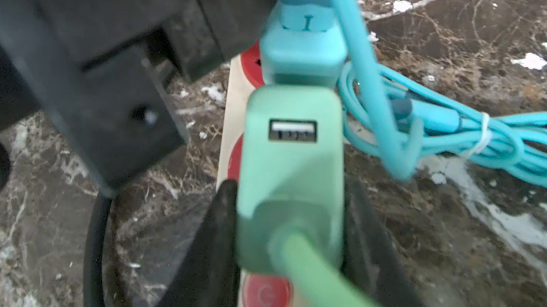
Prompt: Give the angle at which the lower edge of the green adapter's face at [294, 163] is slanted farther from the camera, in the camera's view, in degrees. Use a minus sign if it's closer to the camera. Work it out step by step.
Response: Normal (right, down, forward): (-0.03, 0.00, -1.00)
Result: 2

